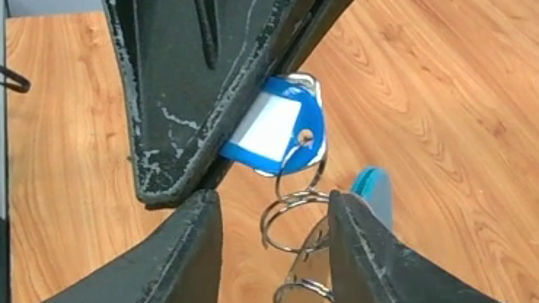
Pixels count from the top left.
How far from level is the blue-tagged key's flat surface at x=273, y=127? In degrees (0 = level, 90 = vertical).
45°.

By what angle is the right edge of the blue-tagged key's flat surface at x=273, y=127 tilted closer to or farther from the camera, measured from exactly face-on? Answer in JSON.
{"direction": "closer", "degrees": 17}

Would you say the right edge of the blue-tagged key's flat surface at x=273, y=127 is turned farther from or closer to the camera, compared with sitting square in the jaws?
Closer.

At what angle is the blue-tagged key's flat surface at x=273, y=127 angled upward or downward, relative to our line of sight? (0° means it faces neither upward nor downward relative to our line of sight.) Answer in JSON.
{"direction": "up", "degrees": 10}

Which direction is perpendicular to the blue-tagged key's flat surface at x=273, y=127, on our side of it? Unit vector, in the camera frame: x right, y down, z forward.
x=-0.29, y=-0.12, z=-0.95

